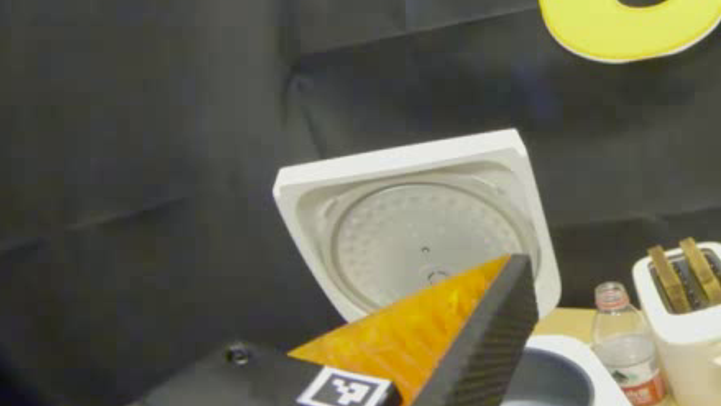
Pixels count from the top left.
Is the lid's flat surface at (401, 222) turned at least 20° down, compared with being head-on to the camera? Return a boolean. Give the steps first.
Normal (right, down, forward): [-0.08, 0.56, -0.82]
Result: true
